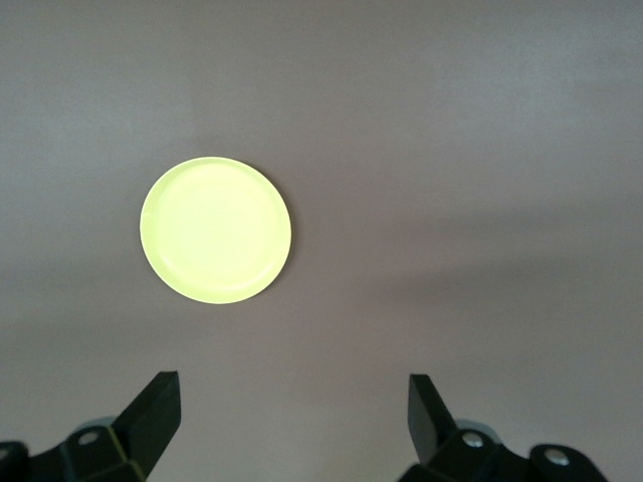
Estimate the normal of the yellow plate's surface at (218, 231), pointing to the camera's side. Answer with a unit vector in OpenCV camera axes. [0.03, 0.21, -0.98]
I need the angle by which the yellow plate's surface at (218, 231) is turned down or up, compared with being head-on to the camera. 11° down.
